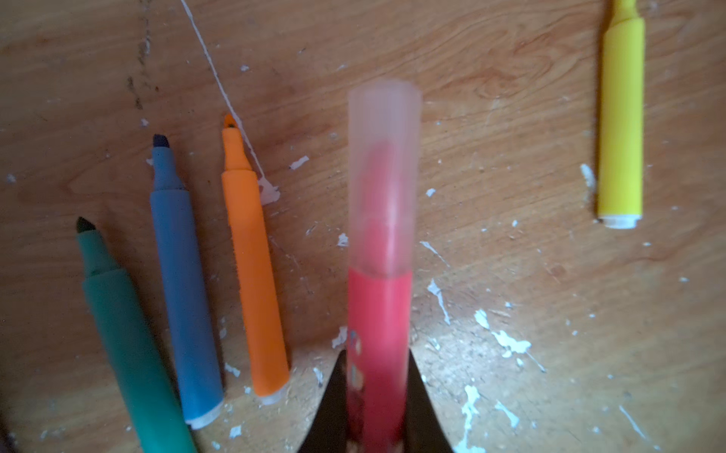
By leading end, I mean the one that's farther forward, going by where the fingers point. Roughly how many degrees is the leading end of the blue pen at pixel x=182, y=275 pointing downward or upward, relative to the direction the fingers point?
Up by 62 deg.

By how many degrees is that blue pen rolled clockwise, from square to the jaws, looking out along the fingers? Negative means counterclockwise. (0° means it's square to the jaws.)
-12

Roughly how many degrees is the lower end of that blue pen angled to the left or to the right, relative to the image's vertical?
Right by 9 deg.

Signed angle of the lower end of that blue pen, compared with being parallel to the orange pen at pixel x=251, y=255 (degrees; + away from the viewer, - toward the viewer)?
1

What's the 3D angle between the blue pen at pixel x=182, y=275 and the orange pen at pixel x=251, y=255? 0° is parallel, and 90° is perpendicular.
1 deg.

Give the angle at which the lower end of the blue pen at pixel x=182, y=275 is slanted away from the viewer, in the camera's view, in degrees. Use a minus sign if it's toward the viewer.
3

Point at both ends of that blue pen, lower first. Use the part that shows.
x=205, y=425 and x=160, y=135

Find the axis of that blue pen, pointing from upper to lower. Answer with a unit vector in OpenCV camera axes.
(0.18, 0.98, 0.00)

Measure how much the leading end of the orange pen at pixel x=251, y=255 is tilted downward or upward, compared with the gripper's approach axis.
Up by 61 deg.

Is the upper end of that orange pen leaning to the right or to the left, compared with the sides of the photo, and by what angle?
Left by 9 deg.

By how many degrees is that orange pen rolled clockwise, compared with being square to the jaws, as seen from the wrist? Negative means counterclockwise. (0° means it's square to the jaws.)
-12

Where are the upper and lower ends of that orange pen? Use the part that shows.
x=229, y=114 and x=274, y=402

